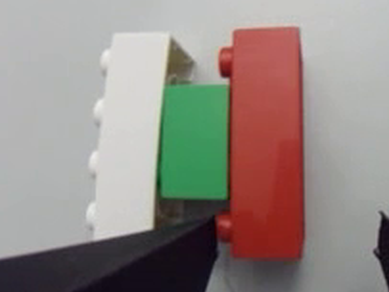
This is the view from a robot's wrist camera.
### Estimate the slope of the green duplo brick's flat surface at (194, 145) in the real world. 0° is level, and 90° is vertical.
1 deg

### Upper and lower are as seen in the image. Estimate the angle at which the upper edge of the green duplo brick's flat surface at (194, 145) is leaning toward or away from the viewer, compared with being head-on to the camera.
away by 4 deg

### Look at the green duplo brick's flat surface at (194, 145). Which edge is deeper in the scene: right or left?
left

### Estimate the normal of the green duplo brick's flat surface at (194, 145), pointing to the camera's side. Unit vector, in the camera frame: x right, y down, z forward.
[-0.27, -0.07, -0.96]

